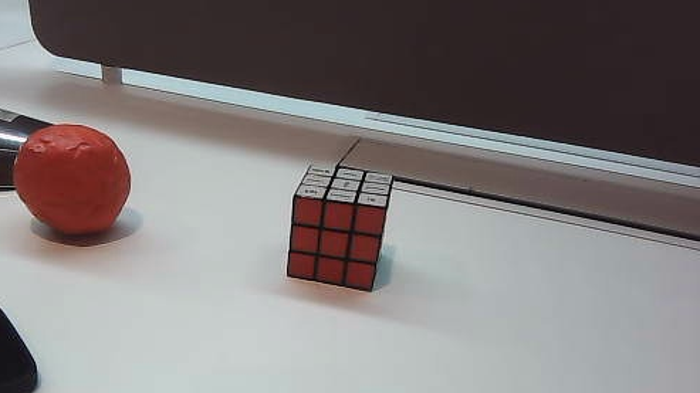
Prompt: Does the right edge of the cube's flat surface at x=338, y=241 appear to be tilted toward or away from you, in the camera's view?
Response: Toward.

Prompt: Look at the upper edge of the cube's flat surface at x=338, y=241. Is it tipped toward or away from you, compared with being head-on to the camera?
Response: Toward.

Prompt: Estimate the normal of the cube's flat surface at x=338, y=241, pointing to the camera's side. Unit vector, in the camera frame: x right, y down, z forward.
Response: [-0.11, 0.35, -0.93]

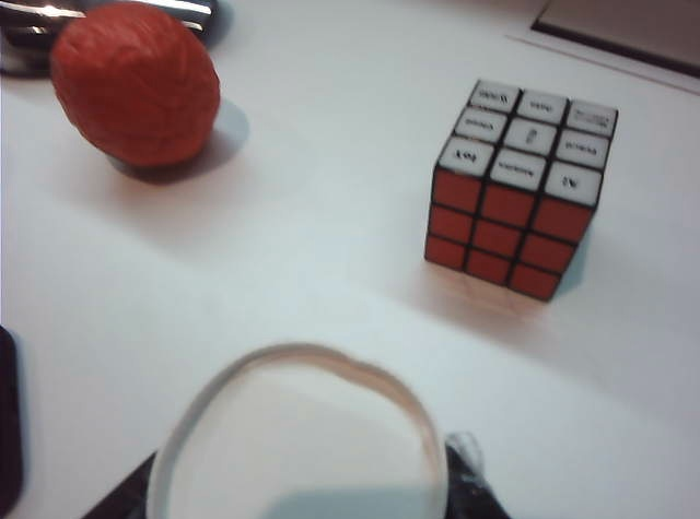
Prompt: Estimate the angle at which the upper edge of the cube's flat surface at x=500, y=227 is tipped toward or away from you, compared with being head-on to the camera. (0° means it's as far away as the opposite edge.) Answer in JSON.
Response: {"direction": "toward", "degrees": 46}

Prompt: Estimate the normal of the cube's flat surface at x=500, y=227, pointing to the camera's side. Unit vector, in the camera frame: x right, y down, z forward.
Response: [-0.42, 0.73, -0.54]

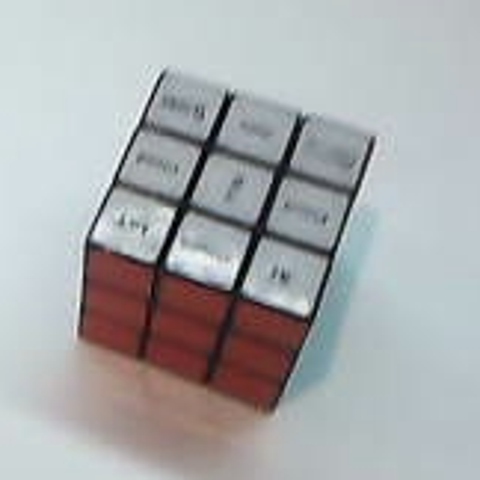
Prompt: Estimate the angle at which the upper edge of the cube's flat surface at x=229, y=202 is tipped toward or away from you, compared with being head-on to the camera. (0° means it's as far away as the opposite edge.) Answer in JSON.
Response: {"direction": "away", "degrees": 31}

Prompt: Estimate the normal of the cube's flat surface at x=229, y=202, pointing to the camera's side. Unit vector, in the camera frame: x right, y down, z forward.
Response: [0.14, -0.48, -0.87]

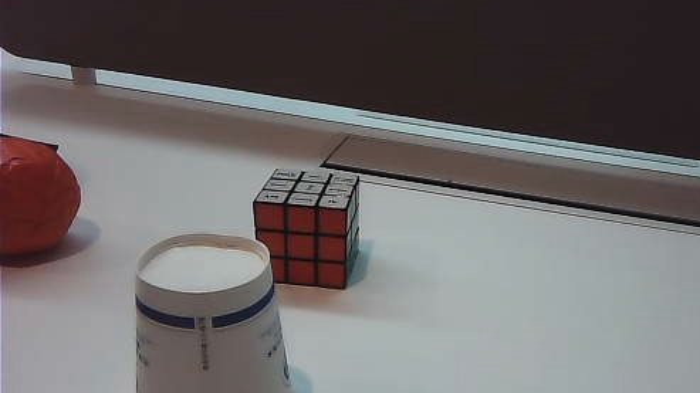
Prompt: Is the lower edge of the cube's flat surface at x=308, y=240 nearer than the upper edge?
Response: No.

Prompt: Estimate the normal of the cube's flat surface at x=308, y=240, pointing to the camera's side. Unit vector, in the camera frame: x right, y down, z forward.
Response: [-0.14, 0.39, -0.91]

